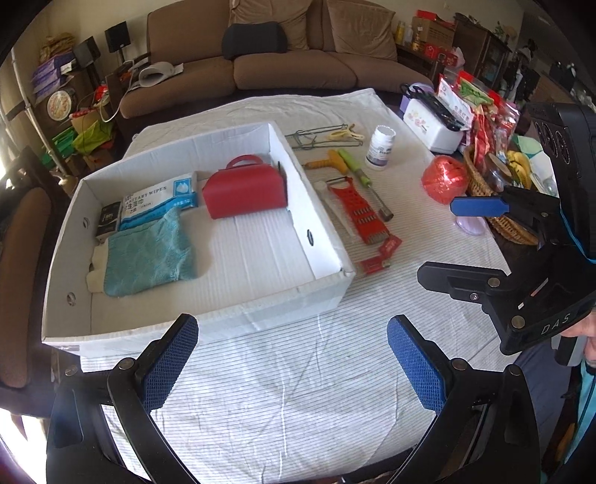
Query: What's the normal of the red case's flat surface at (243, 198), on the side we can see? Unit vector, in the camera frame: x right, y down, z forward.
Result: [0.17, 0.69, -0.71]
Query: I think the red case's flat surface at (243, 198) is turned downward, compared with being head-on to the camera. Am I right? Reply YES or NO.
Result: YES
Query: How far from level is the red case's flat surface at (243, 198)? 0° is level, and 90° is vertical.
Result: 75°
